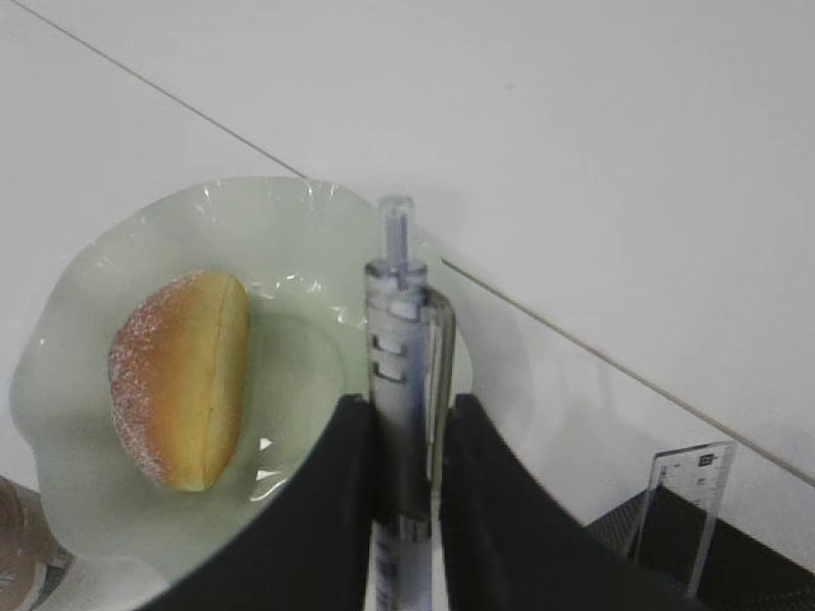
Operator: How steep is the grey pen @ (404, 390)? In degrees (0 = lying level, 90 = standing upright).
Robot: 44 deg
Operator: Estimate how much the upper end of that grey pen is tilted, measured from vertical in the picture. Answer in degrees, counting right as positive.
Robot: -2
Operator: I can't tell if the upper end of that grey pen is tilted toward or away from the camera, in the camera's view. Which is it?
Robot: toward
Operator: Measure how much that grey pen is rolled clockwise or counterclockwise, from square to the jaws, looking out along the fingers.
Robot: 2 deg counterclockwise
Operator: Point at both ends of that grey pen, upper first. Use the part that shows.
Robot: (398, 196) and (411, 610)
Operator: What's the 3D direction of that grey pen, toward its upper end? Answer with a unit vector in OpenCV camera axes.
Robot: x=-0.03, y=-0.96, z=-0.28
